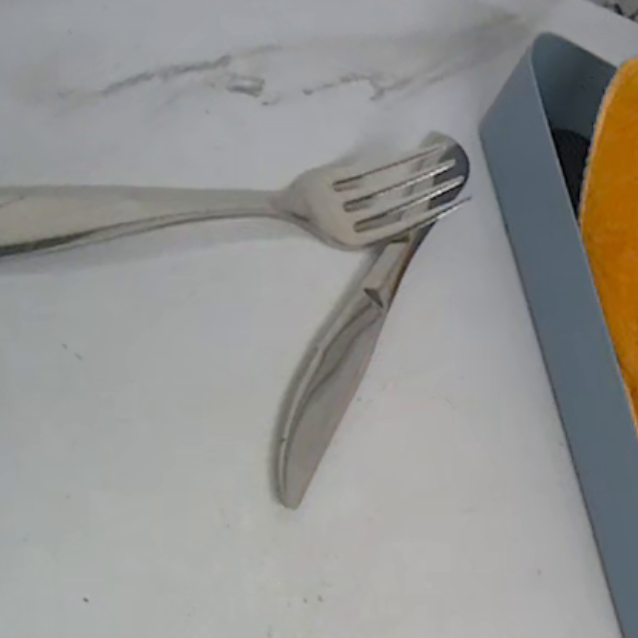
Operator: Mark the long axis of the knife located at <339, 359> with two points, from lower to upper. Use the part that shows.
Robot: <270, 499> and <409, 215>
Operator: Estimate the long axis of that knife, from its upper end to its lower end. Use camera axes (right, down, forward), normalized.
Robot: [-0.37, 0.63, -0.69]
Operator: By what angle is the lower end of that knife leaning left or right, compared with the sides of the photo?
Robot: Left by 26 deg.
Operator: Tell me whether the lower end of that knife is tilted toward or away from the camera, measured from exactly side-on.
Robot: Toward the camera.
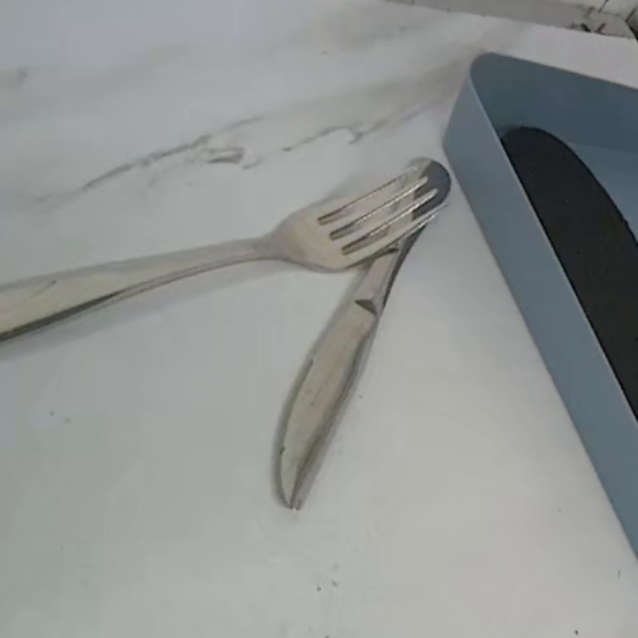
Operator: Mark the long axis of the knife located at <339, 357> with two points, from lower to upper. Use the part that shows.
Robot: <271, 502> and <403, 219>
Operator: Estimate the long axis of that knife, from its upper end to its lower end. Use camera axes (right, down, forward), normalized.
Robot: [-0.33, 0.68, -0.65]
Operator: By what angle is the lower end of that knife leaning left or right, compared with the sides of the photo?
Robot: Left by 25 deg.
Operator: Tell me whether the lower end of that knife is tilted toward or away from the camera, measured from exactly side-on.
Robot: Toward the camera.
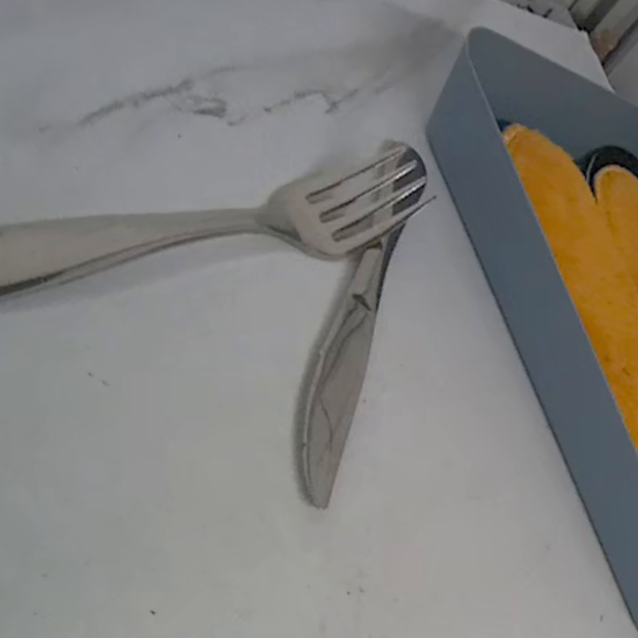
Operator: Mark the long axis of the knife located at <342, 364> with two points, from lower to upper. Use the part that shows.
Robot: <303, 502> and <382, 218>
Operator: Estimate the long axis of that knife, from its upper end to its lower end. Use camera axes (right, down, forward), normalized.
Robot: [-0.25, 0.63, -0.73]
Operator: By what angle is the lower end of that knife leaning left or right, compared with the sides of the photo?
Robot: Left by 16 deg.
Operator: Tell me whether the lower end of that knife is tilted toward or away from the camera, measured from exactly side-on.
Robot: Toward the camera.
